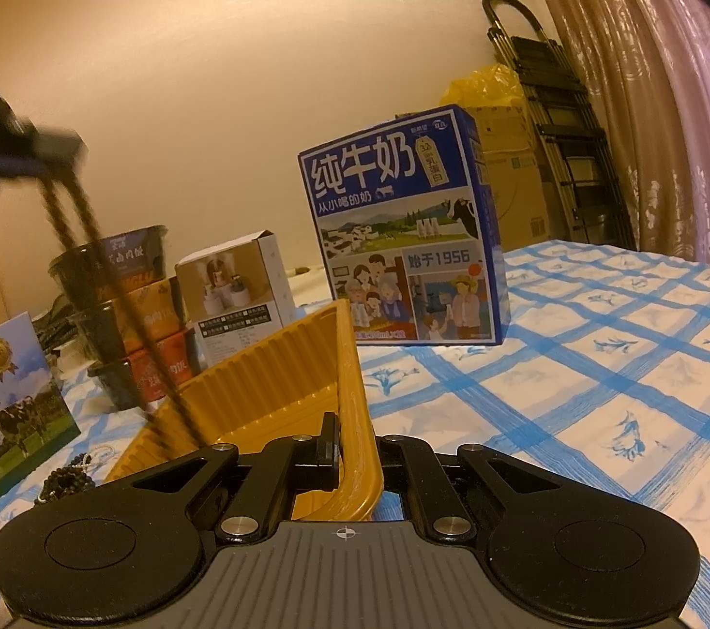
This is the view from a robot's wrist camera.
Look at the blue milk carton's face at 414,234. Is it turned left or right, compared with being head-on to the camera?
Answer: Left.
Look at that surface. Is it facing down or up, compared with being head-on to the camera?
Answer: Down.
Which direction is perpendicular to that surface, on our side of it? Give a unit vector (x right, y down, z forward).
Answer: (-0.50, 0.33, -0.80)
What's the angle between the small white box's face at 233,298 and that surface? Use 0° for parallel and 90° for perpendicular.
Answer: 33°.
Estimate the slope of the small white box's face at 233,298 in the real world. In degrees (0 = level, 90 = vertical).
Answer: 89°.
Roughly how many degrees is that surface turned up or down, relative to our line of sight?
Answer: Down by 13°.
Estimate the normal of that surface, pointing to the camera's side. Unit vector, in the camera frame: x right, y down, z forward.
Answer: (0.03, 0.26, -0.97)
